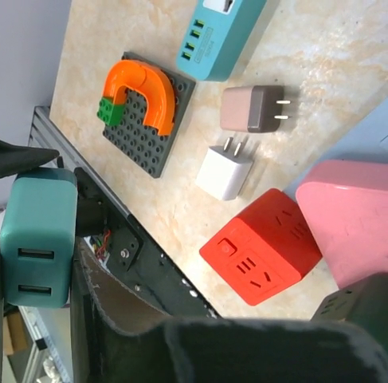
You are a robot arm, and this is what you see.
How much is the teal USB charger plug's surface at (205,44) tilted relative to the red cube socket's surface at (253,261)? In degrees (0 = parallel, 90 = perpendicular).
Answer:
16 degrees
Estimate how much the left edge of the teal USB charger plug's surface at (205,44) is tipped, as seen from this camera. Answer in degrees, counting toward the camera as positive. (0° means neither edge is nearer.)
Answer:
-41
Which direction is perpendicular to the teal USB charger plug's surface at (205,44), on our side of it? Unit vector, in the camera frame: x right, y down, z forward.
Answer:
x=-0.66, y=0.12, z=-0.74
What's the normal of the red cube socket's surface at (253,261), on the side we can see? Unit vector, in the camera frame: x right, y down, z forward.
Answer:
x=-0.54, y=0.36, z=-0.76
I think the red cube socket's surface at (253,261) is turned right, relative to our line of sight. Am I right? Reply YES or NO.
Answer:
NO
